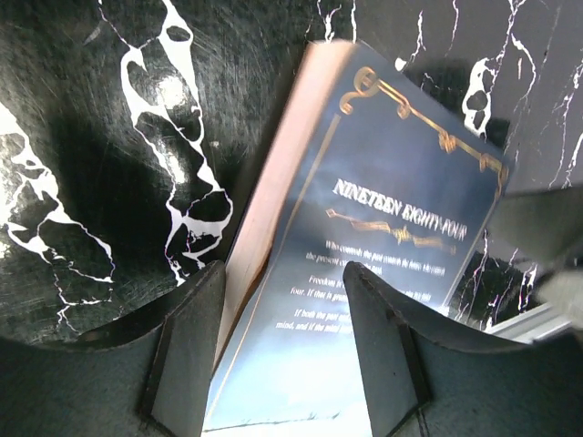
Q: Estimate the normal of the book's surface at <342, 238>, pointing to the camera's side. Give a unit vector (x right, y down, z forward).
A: x=0.49, y=0.36, z=-0.79
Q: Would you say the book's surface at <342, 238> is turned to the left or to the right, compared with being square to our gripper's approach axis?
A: To the right
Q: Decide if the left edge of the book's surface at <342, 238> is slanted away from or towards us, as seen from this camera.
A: Towards us
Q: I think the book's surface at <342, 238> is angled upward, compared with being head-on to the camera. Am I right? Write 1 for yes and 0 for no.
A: 0
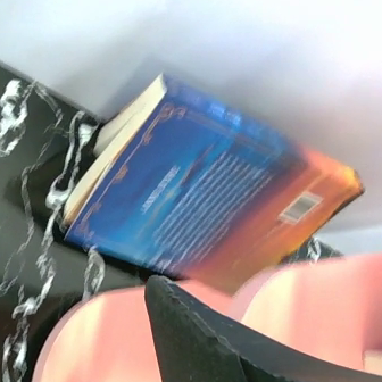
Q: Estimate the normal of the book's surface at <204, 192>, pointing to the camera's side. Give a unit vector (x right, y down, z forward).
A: x=0.28, y=0.62, z=-0.73
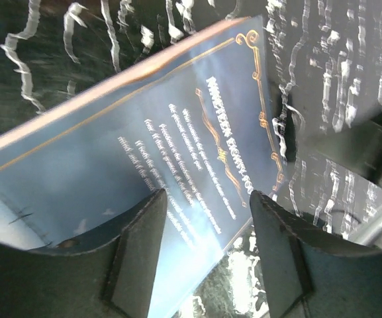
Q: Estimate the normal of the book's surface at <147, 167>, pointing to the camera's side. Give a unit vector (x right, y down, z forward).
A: x=0.61, y=0.16, z=-0.78
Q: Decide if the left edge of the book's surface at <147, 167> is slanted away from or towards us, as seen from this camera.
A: Towards us
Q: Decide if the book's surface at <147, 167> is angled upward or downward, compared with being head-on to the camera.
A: Downward
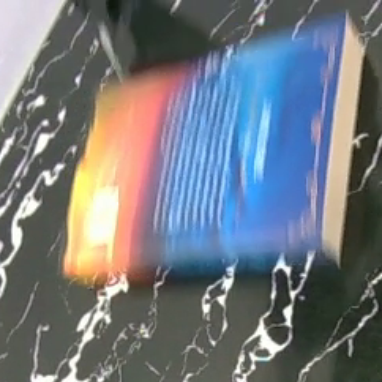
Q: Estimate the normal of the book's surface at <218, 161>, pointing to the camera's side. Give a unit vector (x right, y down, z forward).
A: x=-0.56, y=-0.41, z=-0.72
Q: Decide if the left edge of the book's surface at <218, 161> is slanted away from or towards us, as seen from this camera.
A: Away from us
